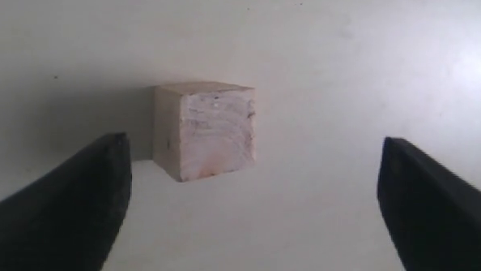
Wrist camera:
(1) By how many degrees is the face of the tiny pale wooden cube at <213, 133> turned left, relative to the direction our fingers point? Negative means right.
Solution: -33
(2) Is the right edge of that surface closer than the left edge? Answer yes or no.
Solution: No.
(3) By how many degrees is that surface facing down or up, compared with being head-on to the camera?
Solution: Down by 12°.
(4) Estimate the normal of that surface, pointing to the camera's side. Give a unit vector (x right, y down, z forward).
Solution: [0.48, 0.18, -0.86]
